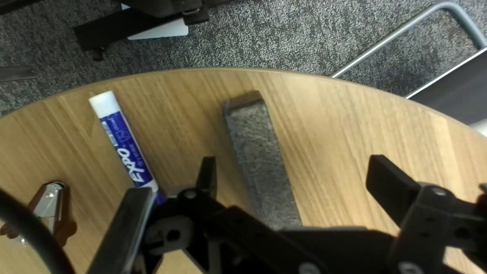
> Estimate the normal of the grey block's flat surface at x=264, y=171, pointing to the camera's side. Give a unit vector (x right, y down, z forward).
[0.00, 0.25, -0.97]
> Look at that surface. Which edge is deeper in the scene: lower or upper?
lower
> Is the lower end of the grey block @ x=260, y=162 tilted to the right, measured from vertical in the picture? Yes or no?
yes
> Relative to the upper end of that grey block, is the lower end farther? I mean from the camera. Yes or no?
yes
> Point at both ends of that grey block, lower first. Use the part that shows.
x=283, y=231 and x=239, y=96
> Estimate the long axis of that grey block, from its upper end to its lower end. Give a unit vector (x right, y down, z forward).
[0.31, 0.92, 0.23]
